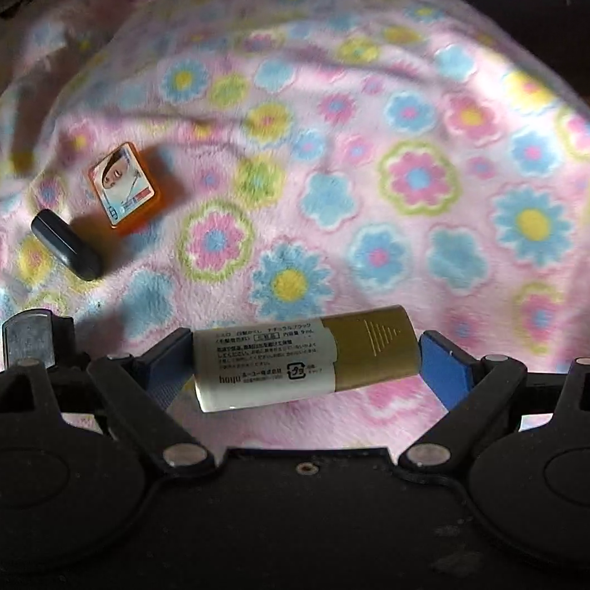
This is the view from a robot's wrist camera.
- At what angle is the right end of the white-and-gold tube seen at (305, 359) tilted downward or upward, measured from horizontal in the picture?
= 11° up
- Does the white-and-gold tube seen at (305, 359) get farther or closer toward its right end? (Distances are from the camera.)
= farther
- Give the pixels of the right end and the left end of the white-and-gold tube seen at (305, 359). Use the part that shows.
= (416, 335) and (193, 377)
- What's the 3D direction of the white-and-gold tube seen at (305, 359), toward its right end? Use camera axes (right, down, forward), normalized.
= [0.97, -0.16, 0.17]
